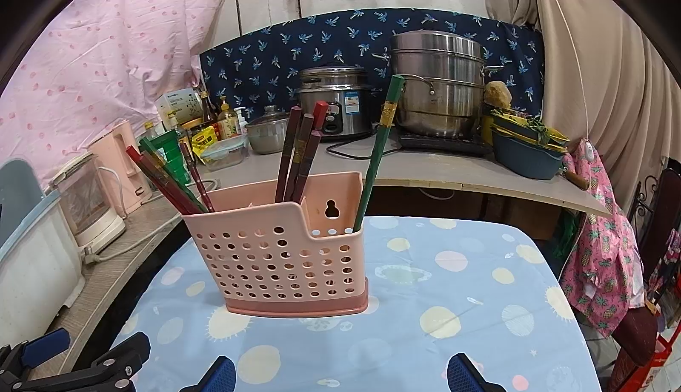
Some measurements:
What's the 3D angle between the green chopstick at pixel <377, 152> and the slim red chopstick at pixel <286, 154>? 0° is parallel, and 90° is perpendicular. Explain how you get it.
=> Ends: lower <355, 232>; upper <398, 75>
Axis, upper to lower (right, down, forward): x=-0.16, y=0.82, z=0.54
Other ends: upper <297, 106>; lower <278, 202>
Other axis, lower to upper: x=0.27, y=-0.82, z=-0.50
Result: 7 degrees
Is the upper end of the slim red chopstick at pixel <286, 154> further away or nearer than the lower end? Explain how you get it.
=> Ends: upper <297, 106>; lower <278, 202>
Axis, lower to upper (right, down, forward): x=0.27, y=-0.82, z=-0.50
Result: Nearer
